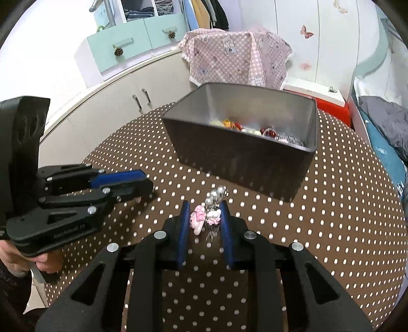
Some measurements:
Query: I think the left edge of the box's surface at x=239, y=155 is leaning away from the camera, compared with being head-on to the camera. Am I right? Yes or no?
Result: yes
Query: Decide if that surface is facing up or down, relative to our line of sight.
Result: down
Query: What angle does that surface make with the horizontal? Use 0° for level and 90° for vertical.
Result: 90°
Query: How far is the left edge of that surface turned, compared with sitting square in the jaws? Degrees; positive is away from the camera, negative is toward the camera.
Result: 32
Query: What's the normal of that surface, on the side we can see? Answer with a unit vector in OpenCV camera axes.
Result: x=-0.52, y=0.69, z=-0.50
